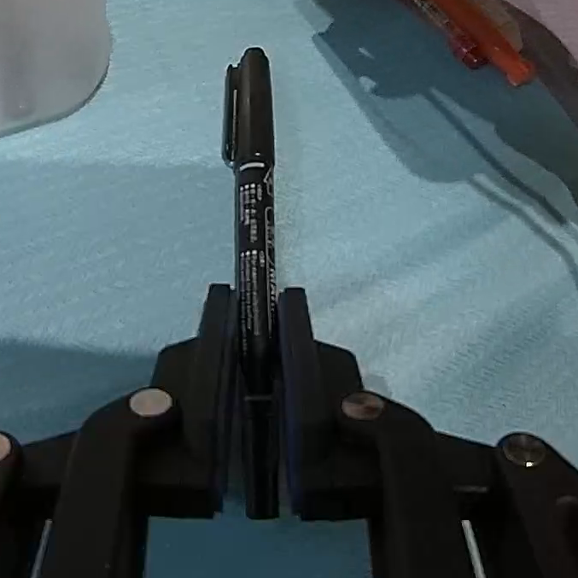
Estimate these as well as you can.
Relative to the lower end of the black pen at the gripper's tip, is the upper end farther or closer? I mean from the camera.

farther

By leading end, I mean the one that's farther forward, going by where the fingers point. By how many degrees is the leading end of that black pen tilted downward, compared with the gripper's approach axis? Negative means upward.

-45

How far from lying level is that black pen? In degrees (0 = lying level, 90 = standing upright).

2 degrees

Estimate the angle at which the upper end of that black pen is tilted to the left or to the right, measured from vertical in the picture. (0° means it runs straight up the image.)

2 degrees to the left

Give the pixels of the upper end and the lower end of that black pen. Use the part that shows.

(249,48) and (263,518)

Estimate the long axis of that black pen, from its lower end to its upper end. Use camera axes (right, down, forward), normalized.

(-0.05, -0.96, 0.28)

